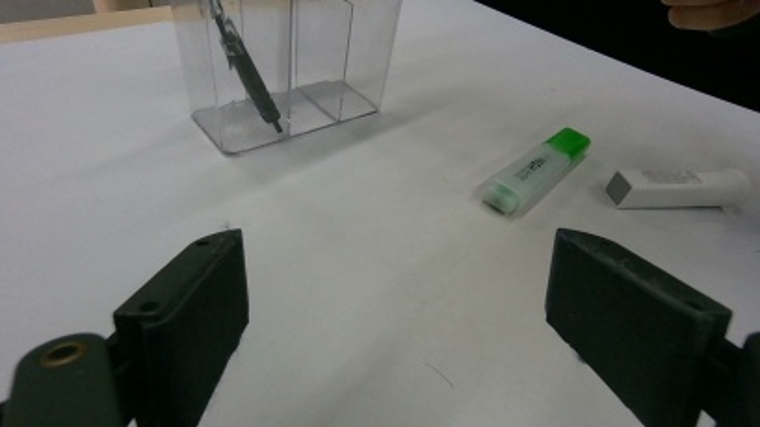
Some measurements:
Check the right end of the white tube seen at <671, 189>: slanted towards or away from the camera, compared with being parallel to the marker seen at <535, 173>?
towards
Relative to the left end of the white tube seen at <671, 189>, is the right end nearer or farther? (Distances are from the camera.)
farther
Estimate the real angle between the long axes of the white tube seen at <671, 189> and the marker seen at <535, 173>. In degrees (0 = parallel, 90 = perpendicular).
39°
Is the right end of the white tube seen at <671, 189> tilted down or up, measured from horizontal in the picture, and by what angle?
up by 1°
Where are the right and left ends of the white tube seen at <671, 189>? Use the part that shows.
<751, 188> and <606, 189>
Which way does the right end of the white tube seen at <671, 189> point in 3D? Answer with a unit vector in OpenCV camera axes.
(0.99, -0.02, 0.17)
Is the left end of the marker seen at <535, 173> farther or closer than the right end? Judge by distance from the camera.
closer
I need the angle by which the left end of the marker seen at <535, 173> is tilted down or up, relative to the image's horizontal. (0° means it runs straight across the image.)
down by 39°
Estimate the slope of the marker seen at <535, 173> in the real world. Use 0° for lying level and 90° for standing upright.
1°
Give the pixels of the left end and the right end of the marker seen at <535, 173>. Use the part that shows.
<491, 208> and <584, 134>
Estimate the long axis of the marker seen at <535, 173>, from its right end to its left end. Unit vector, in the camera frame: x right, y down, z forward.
(-0.68, 0.43, -0.60)
